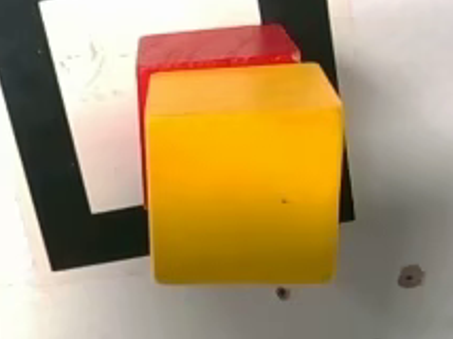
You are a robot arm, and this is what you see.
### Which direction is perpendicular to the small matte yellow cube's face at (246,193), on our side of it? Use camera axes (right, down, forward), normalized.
(0.06, 0.32, -0.95)

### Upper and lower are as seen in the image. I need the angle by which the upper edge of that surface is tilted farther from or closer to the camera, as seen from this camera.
closer to the camera by 20 degrees

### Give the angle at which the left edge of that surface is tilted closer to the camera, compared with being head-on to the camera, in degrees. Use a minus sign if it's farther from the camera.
5

